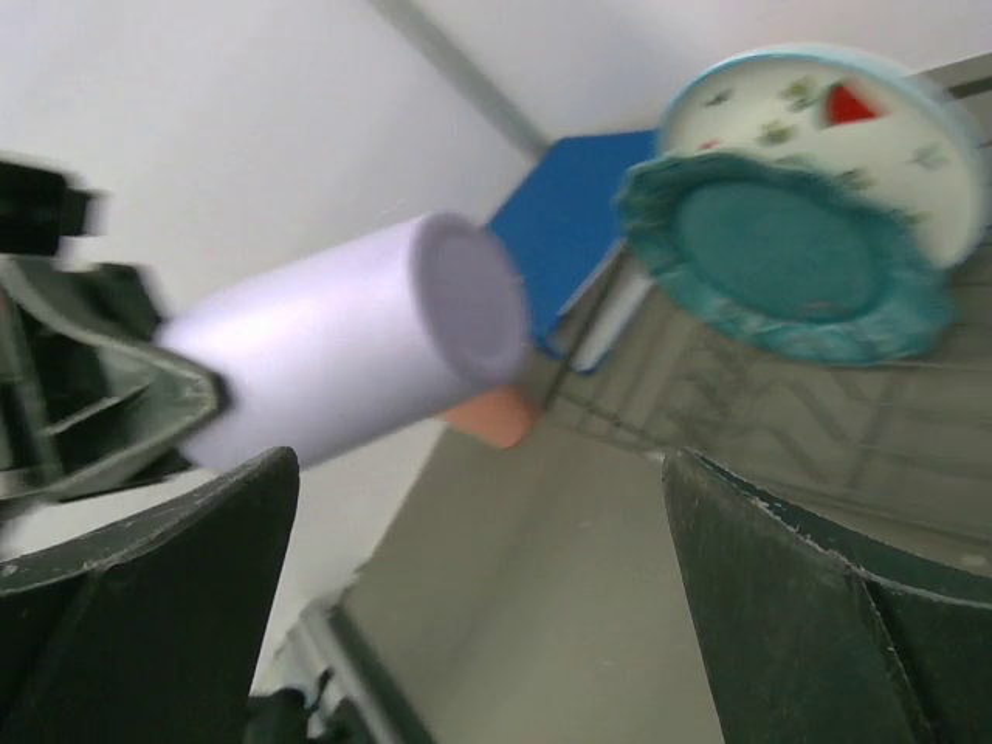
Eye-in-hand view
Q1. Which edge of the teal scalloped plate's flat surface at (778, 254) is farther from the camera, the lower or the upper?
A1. lower

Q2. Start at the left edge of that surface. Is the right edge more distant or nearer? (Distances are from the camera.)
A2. nearer

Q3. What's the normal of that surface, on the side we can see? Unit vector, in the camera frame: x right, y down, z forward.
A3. (-0.55, 0.81, -0.22)

